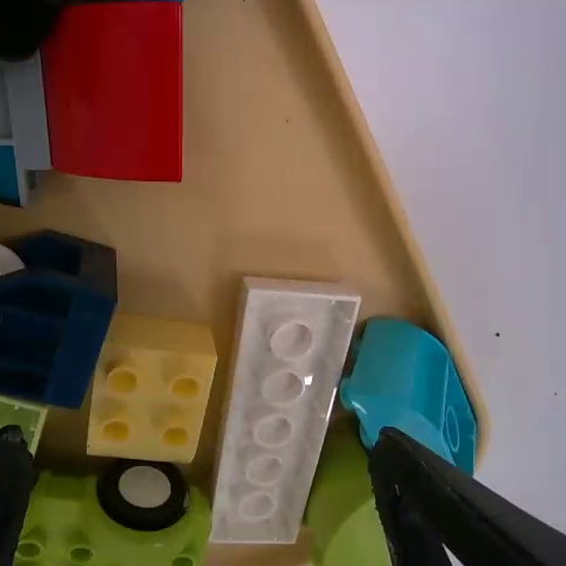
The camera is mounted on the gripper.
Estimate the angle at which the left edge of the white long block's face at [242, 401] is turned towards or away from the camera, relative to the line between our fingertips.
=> 2° towards
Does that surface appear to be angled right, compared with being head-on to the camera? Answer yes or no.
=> Yes
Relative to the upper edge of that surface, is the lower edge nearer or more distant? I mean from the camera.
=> More distant
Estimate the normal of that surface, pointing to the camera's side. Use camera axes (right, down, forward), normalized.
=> (0.21, 0.33, -0.92)
